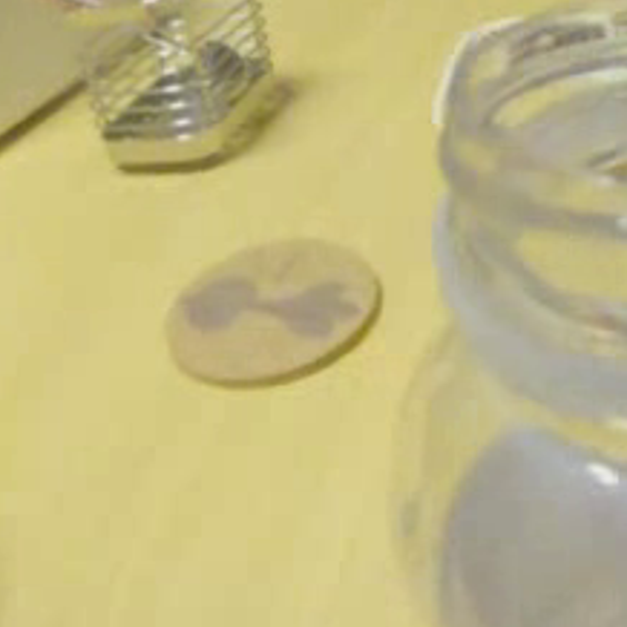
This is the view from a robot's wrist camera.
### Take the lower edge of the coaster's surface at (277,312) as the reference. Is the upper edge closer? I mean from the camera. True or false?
False.

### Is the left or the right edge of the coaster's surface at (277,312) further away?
Left.

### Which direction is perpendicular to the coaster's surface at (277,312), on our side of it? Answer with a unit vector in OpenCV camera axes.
x=-0.30, y=-0.73, z=-0.62

